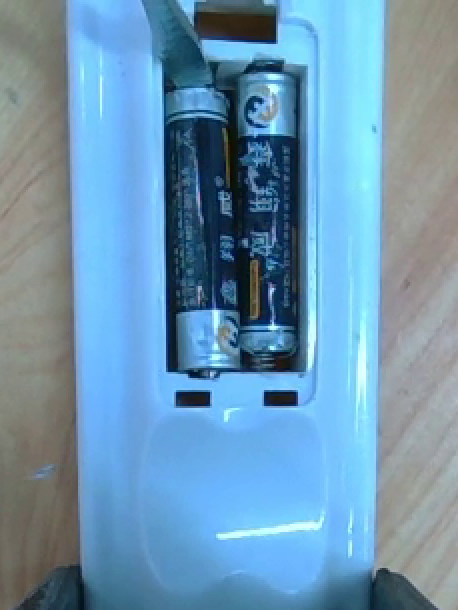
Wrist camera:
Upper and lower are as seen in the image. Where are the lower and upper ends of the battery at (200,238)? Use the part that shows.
(205,377) and (195,88)

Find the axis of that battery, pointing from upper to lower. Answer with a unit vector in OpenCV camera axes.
[0.03, 0.99, -0.10]

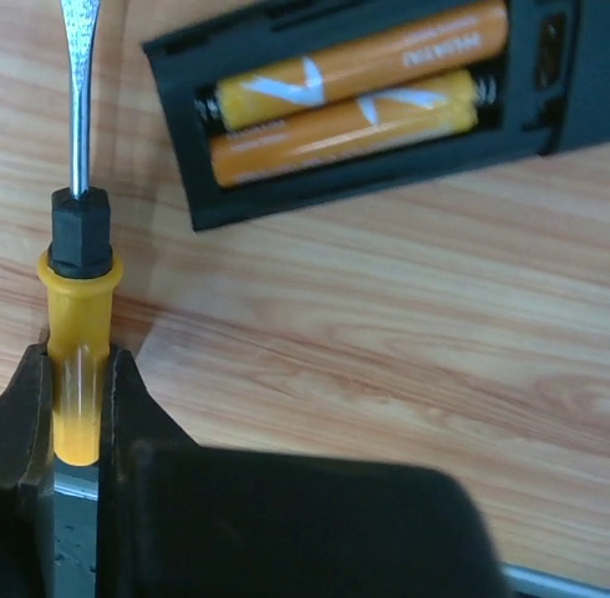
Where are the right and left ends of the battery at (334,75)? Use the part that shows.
(508,24) and (198,114)

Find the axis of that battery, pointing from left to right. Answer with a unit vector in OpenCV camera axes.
[0.98, -0.18, 0.06]

